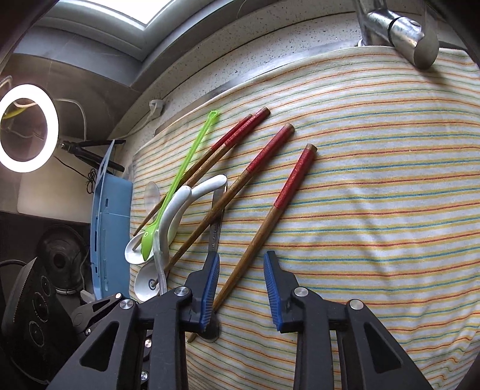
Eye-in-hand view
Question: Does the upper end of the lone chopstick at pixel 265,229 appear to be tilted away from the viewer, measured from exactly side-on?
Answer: No

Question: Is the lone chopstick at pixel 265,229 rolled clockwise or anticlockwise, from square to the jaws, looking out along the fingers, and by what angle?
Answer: 28° clockwise

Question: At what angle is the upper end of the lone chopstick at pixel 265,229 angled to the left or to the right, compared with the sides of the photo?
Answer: 31° right

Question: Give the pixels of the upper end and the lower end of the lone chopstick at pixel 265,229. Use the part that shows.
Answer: 313,145 and 212,310

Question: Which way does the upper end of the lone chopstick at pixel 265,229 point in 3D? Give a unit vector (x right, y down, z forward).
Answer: (0.47, -0.87, -0.18)

